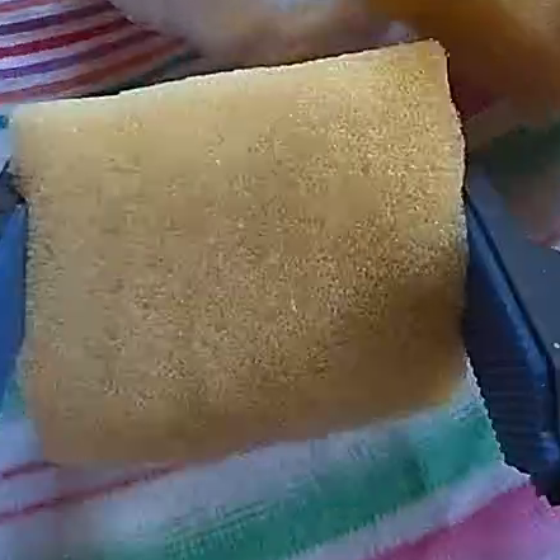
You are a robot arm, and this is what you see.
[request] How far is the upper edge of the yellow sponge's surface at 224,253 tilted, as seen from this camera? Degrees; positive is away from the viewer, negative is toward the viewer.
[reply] 0
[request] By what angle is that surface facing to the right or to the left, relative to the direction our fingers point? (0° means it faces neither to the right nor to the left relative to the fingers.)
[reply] To the left by 3°
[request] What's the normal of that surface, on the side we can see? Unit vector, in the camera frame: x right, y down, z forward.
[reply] [0.02, 0.03, -1.00]
